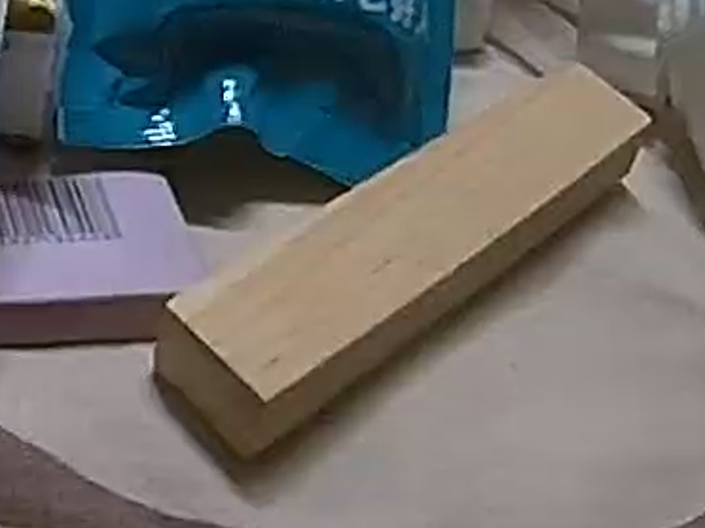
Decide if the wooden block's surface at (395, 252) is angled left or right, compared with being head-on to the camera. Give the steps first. Normal (right, down, forward): x=0.32, y=-0.65, z=-0.69
Result: Right
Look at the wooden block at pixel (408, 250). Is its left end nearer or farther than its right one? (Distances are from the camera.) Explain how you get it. Ends: left (180, 409); right (628, 88)
Axis, right to left (right, down, forward): x=-0.62, y=0.41, z=-0.67
Result: Nearer
